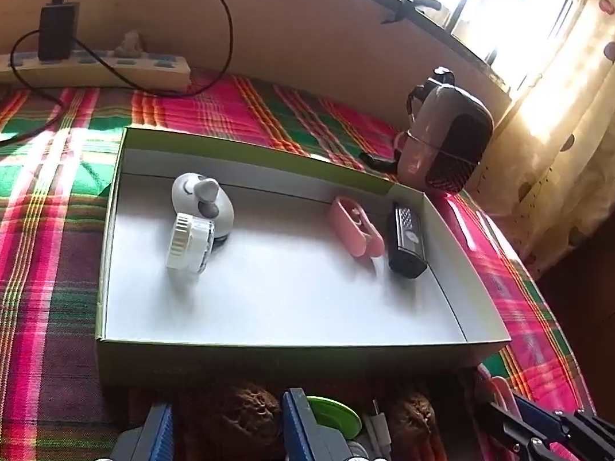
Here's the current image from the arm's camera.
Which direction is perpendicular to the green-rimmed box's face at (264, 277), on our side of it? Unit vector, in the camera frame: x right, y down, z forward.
x=0.43, y=-0.71, z=-0.56
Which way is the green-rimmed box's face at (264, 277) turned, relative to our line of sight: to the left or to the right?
To the right
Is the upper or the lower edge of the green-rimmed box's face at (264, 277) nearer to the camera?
The lower edge
